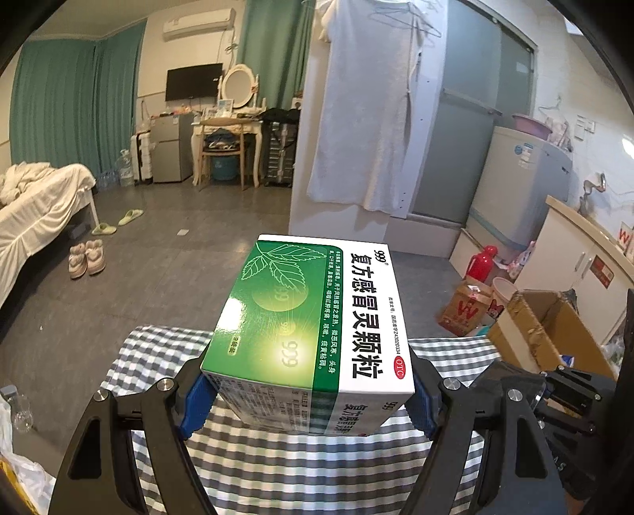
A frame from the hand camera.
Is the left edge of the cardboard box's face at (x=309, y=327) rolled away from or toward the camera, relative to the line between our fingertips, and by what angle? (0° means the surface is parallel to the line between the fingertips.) 2° toward
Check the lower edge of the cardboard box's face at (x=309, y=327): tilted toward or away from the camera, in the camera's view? Toward
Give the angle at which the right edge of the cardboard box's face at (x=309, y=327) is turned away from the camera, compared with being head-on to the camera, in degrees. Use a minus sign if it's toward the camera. 4
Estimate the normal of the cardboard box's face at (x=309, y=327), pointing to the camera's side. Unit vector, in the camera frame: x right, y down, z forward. x=0.07, y=-0.77, z=-0.64
